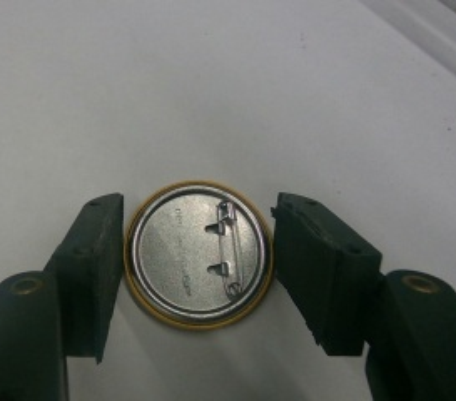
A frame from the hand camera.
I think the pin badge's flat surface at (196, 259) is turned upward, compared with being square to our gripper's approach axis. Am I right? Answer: Yes.
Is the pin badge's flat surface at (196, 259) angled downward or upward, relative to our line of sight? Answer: Up.
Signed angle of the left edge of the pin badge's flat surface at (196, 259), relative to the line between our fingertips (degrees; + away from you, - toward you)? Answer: 1
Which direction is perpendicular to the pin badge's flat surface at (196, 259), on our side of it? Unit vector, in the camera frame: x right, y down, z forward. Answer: [0.14, -0.34, -0.93]
